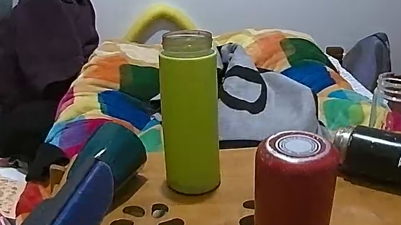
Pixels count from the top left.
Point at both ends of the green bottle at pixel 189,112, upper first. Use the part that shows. 186,28 and 194,196
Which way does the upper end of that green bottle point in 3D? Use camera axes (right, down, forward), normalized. (-0.02, -0.93, -0.37)
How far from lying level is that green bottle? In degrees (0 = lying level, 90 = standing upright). 88 degrees.
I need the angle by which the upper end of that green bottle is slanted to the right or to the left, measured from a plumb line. 0 degrees.
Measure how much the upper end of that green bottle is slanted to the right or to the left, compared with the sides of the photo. 2 degrees left.
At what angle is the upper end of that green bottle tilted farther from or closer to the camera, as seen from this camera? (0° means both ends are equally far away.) 23 degrees closer.
